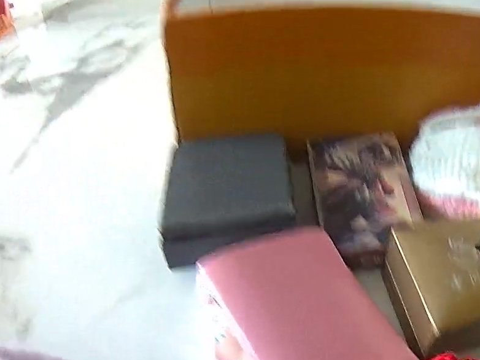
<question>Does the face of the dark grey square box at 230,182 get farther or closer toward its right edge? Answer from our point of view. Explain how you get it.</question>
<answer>Normal (right, down, forward): x=-0.13, y=-0.70, z=-0.70
Result: Closer</answer>
